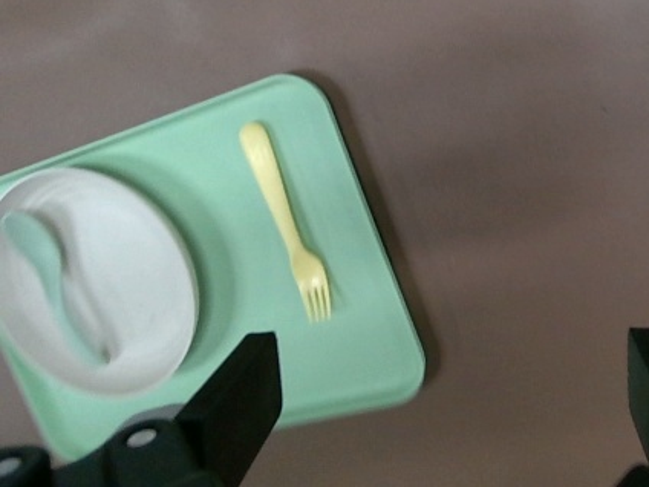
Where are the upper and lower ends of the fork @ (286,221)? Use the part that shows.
(246,124) and (326,318)
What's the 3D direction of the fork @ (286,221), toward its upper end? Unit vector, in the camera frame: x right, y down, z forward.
[-0.38, -0.90, -0.20]
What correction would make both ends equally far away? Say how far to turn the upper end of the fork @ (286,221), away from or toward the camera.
turn it away from the camera by 9 degrees
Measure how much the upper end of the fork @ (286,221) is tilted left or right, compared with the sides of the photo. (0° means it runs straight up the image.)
left by 22 degrees
